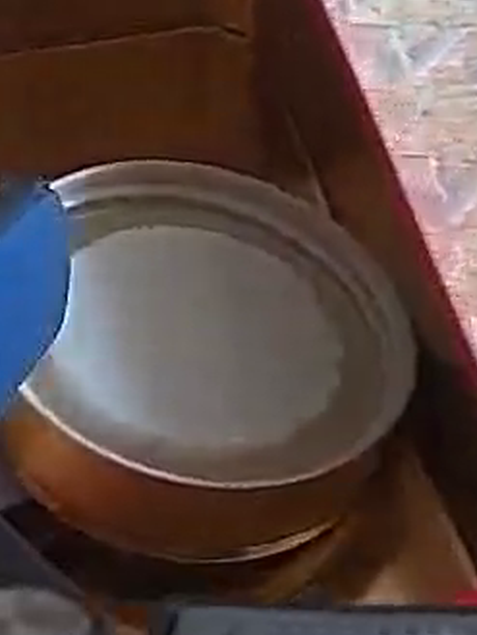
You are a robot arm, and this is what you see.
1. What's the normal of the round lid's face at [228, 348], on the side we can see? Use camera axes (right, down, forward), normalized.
[0.12, -0.61, -0.79]
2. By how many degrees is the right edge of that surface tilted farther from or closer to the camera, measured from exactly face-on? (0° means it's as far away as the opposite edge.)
8 degrees farther
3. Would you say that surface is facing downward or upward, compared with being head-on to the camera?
up
